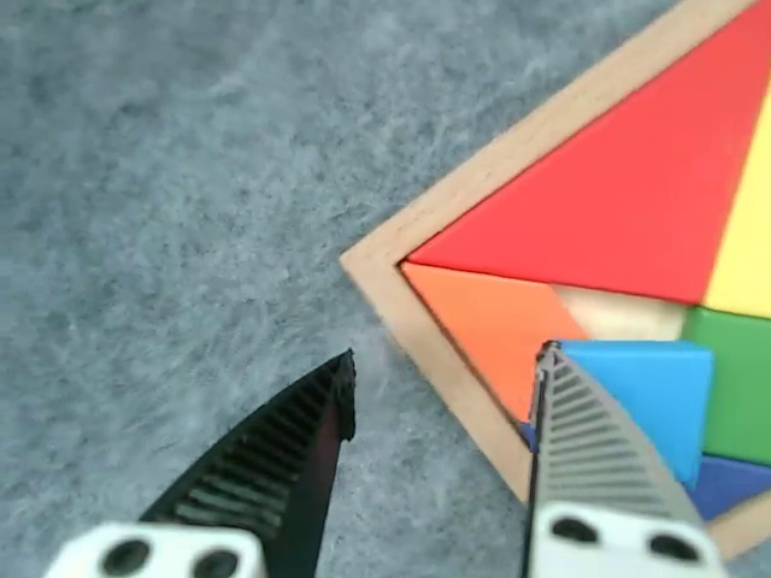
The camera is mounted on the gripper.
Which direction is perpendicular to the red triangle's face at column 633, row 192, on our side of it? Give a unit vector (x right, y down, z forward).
(-0.14, 0.19, -0.97)

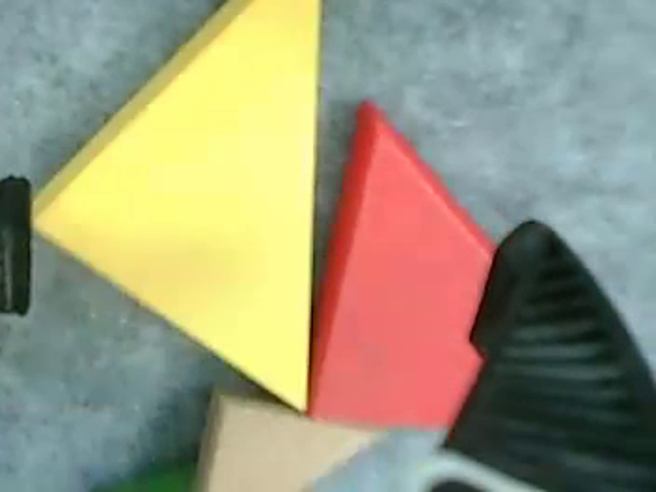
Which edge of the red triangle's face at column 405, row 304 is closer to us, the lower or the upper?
Upper

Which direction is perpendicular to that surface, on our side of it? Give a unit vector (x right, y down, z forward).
(0.21, 0.60, -0.77)

